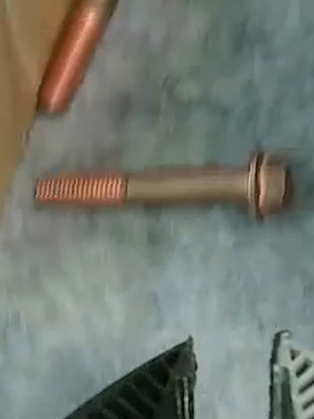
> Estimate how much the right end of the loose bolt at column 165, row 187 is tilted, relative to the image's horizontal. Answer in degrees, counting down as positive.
-2
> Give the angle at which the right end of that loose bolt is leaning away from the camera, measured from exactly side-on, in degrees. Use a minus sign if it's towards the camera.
-21
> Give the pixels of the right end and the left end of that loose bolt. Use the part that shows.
column 291, row 183 and column 33, row 191
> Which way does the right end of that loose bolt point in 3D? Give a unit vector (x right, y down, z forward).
[0.93, -0.03, -0.36]
